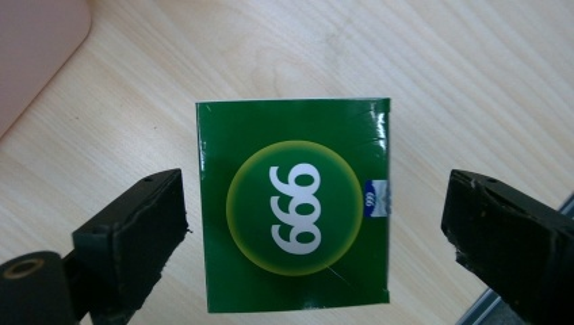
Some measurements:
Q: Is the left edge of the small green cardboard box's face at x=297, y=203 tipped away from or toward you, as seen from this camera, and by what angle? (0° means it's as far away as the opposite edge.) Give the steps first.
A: Normal (right, down, forward): [0.06, 0.09, -0.99]
Result: toward me by 5°
